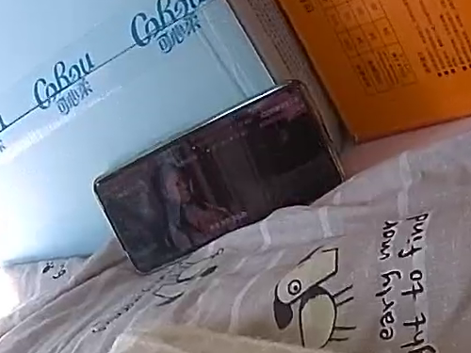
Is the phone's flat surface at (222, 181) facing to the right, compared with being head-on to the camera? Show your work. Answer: Normal (right, down, forward): (-0.33, 0.22, -0.92)
Result: no
